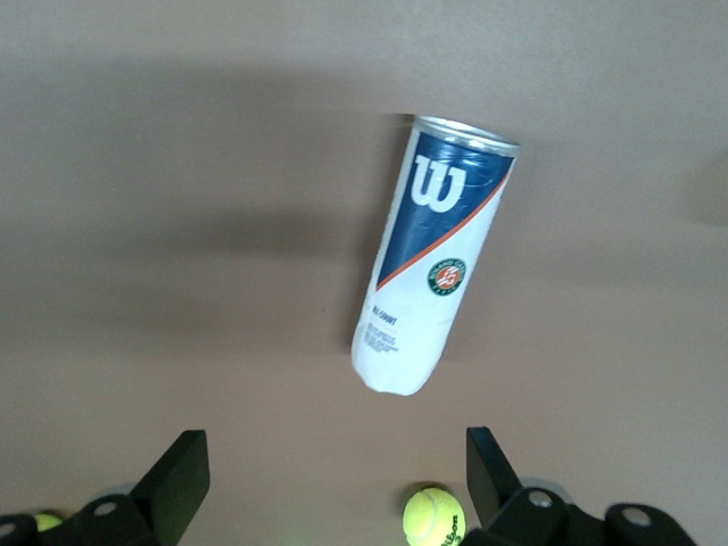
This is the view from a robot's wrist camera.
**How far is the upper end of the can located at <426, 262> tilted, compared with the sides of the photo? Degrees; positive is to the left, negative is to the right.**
-19

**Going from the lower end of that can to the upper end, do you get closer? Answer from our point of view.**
Yes.

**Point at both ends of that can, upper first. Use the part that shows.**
<472, 126> and <380, 392>

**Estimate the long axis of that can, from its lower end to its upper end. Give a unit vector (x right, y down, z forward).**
(0.25, -0.88, -0.41)

